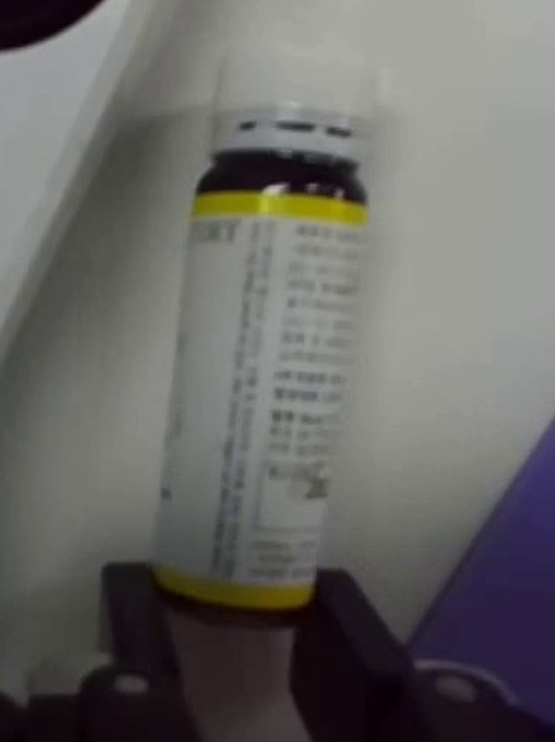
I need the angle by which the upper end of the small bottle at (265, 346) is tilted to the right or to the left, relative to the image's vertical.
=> right by 7 deg
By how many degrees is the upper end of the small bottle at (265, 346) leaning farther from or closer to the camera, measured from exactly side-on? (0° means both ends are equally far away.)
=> farther by 1 deg
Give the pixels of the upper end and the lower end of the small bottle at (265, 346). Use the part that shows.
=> (302, 58) and (230, 609)
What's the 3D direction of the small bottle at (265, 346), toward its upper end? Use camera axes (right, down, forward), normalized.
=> x=0.12, y=-0.99, z=0.00
